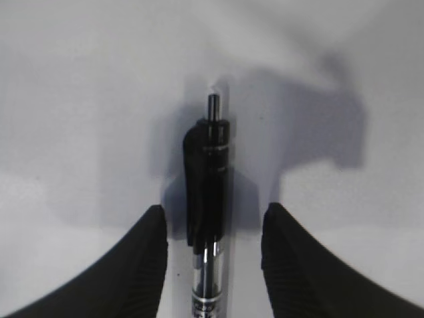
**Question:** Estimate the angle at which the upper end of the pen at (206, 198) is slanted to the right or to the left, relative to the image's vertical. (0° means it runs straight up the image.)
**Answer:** 0 degrees

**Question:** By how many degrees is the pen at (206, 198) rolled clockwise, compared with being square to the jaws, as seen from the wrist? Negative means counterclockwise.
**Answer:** 0

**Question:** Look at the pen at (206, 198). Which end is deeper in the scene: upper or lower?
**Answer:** lower

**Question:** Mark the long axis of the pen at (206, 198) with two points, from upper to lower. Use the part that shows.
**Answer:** (206, 93) and (207, 317)

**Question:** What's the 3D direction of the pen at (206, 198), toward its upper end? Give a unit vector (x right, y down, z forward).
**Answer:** (0.00, -0.95, -0.31)

